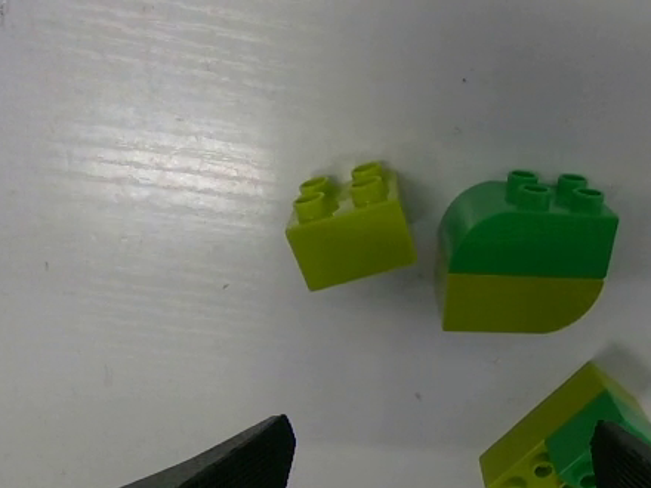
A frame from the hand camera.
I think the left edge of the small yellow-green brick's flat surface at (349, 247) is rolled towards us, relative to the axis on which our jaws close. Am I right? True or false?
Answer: True
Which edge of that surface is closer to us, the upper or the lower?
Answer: The upper edge
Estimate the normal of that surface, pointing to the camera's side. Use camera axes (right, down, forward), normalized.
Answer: [-0.08, 0.34, -0.94]
